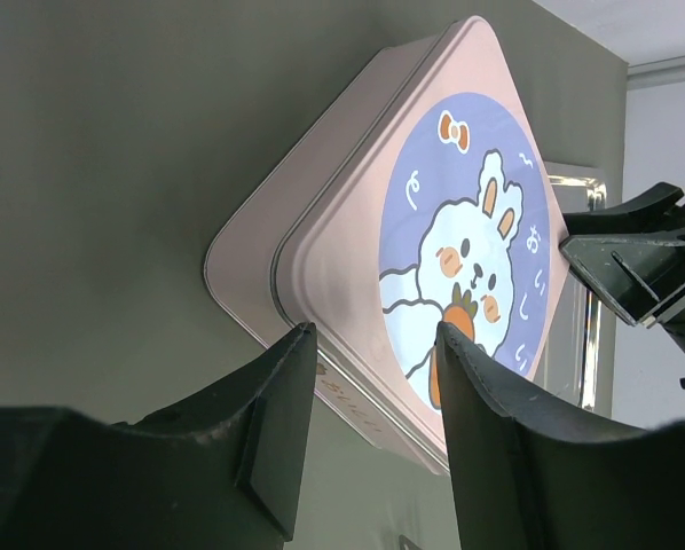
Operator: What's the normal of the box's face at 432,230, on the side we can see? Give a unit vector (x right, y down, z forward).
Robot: (0.67, 0.03, -0.74)
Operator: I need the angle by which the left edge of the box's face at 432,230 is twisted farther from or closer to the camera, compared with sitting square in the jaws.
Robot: 47 degrees closer to the camera.
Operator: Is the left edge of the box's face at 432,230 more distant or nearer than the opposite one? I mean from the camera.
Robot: Nearer.
